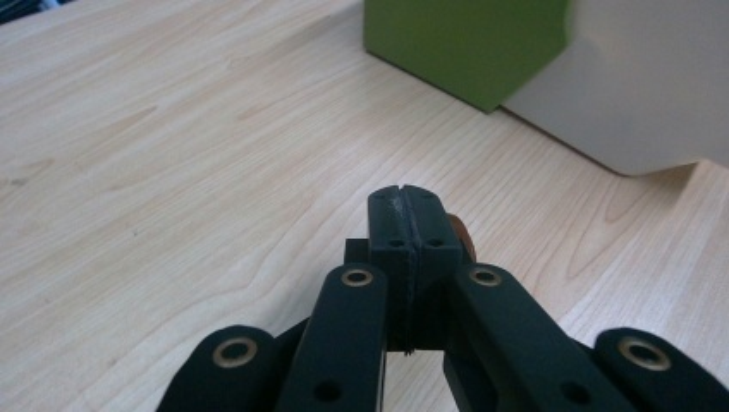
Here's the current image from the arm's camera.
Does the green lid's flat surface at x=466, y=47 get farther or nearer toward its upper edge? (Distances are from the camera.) nearer
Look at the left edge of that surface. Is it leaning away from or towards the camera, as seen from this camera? away
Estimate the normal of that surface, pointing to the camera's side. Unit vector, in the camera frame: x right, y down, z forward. x=-0.65, y=0.61, z=-0.46
